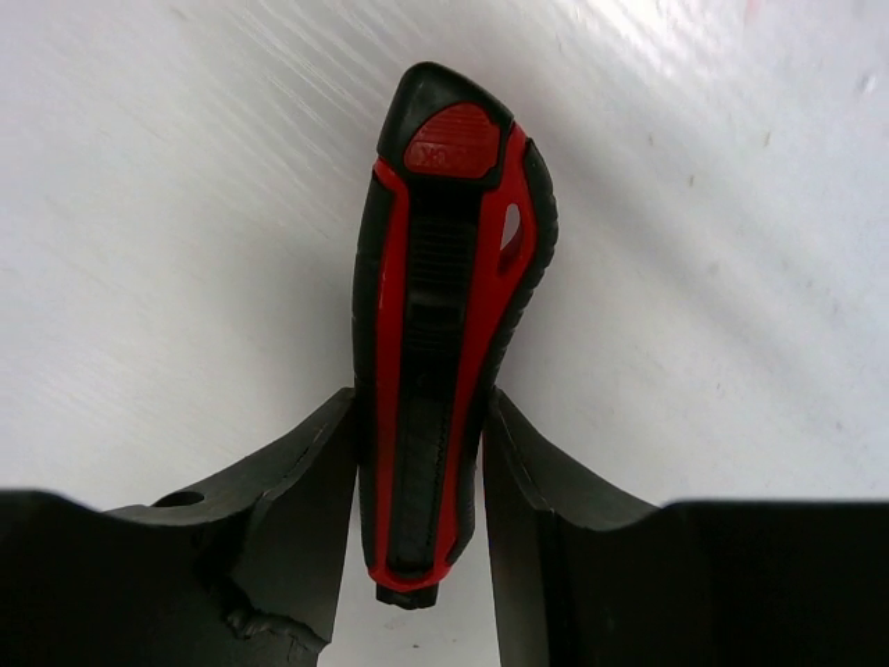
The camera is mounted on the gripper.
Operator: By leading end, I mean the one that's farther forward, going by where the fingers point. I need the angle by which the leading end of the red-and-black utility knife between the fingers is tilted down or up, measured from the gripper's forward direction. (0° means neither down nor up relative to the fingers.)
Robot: 68° up
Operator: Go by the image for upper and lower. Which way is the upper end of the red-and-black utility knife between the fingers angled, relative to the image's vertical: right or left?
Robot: right
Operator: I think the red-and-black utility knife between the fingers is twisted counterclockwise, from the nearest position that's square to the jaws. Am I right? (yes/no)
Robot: no
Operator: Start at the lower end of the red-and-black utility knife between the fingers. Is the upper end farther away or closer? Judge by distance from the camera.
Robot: closer
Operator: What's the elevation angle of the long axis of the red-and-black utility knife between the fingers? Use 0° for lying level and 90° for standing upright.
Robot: 2°
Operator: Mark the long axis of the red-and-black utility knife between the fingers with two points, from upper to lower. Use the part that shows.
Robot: [473, 69] and [394, 606]
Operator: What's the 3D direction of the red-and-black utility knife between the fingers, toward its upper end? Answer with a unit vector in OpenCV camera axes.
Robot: [0.14, -0.88, -0.46]
